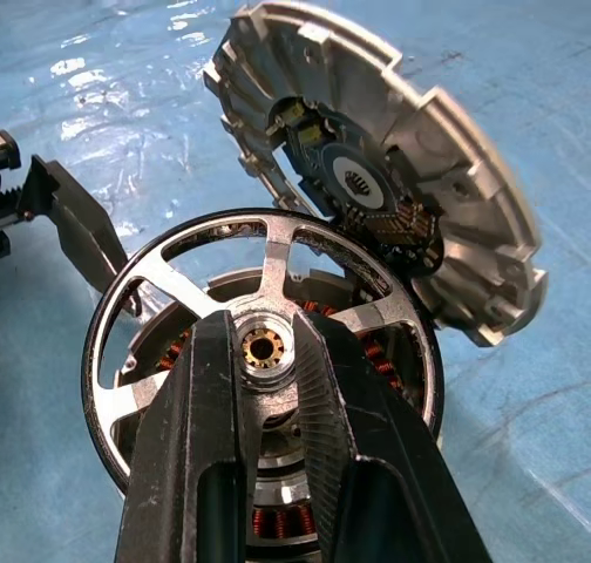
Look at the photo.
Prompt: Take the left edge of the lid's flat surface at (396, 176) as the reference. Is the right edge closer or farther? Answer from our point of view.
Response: Closer.

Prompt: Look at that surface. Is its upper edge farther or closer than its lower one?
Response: Closer.

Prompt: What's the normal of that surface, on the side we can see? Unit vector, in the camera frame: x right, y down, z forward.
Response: x=-0.75, y=0.60, z=-0.29

